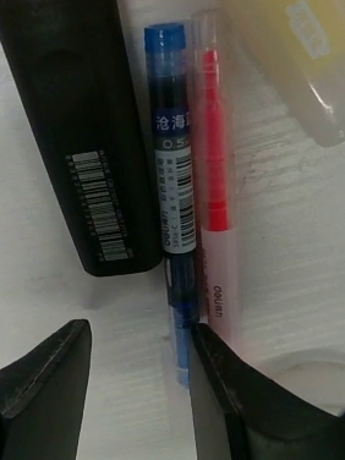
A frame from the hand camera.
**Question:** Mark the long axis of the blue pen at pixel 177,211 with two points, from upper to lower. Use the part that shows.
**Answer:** 164,23 and 189,384

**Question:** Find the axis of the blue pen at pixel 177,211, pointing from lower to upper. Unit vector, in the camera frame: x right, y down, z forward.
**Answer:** (-0.07, -0.88, -0.47)

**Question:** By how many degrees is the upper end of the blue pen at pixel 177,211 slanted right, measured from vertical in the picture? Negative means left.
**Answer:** -4

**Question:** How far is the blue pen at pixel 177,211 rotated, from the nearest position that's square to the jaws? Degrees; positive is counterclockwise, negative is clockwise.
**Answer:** 5

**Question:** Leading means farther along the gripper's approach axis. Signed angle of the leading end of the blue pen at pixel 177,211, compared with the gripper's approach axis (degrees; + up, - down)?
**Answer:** 73

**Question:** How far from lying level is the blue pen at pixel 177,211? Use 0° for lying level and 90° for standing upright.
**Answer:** 0°

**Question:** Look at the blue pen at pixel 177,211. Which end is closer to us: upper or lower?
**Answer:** upper

